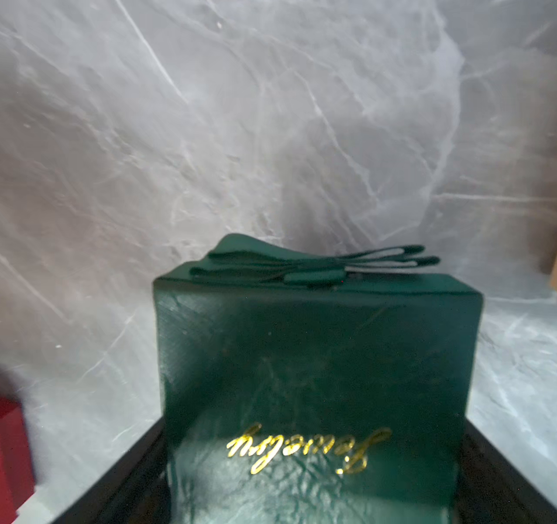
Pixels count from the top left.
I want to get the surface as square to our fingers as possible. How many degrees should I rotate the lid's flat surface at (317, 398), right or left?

Turn it 1 degree right.

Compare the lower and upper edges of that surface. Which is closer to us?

Upper.

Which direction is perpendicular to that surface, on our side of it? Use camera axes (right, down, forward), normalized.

(-0.14, 0.16, -0.98)

